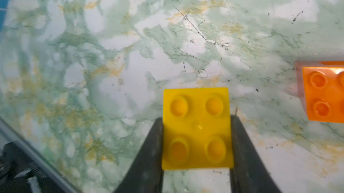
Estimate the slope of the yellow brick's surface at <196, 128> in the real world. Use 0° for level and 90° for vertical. 27 degrees
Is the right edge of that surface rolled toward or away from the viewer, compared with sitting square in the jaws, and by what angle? 1 degree toward the viewer
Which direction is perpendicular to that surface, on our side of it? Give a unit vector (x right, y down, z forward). x=-0.10, y=-0.02, z=-1.00
